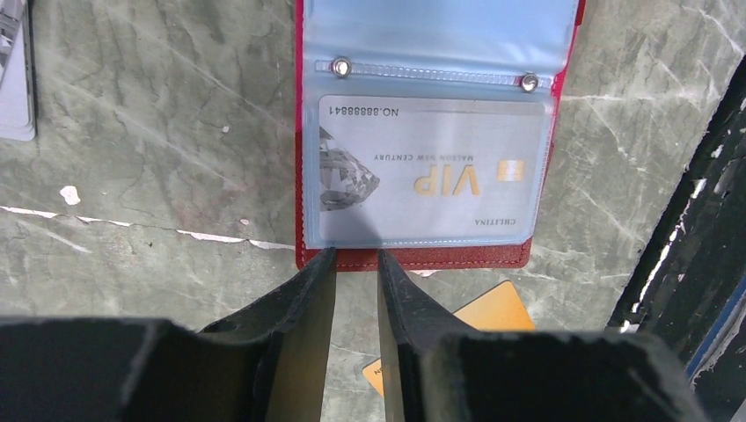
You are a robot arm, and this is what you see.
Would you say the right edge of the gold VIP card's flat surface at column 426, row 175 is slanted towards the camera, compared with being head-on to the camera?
No

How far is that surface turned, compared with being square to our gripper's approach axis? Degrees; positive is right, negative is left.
11

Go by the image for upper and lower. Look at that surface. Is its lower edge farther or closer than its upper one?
Farther

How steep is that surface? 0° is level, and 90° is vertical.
3°

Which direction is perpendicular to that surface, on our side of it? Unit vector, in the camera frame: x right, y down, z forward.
x=0.16, y=0.30, z=-0.94

